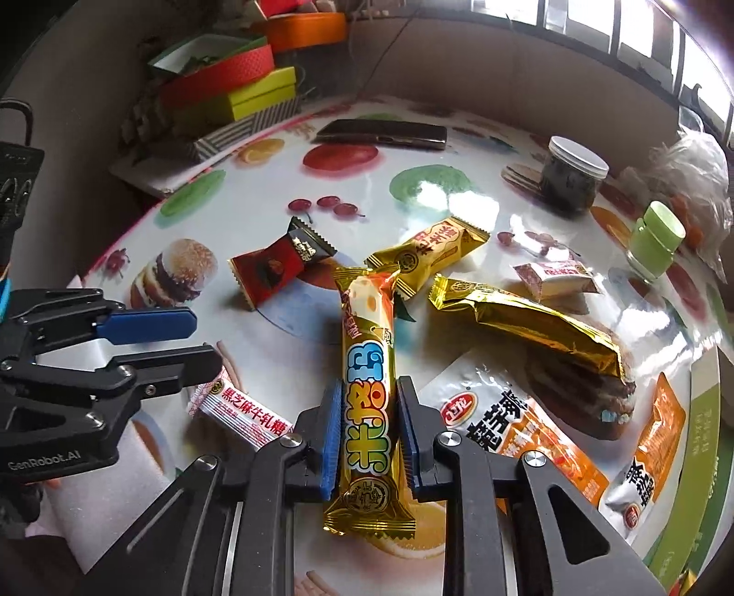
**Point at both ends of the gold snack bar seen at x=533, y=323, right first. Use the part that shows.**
x=629, y=367 and x=433, y=283

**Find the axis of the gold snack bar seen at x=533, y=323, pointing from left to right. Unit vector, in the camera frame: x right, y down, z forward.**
x=0.89, y=0.34, z=-0.30

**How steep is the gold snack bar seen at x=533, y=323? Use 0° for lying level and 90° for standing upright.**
0°

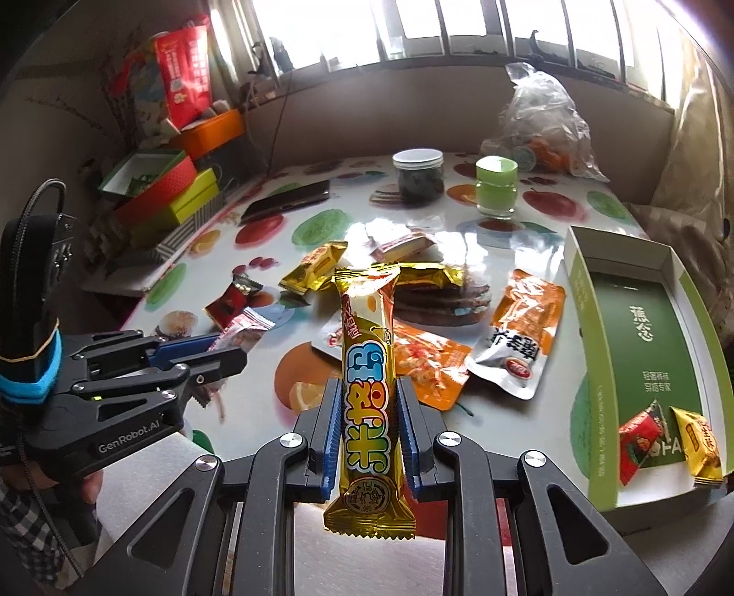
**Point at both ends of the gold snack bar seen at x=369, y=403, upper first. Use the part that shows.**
x=366, y=265 and x=373, y=539

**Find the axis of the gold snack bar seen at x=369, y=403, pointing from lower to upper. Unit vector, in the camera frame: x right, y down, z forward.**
x=-0.02, y=-0.83, z=0.55

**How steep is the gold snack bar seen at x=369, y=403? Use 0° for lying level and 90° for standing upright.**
12°

